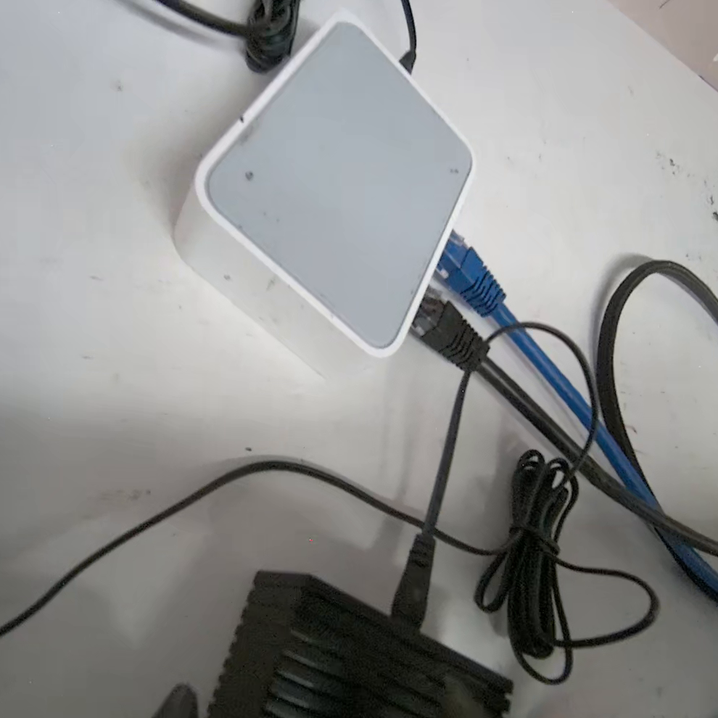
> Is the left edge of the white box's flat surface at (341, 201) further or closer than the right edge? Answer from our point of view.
closer
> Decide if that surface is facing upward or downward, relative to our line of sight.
up
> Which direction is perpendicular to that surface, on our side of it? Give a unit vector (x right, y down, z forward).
x=0.55, y=-0.33, z=-0.77
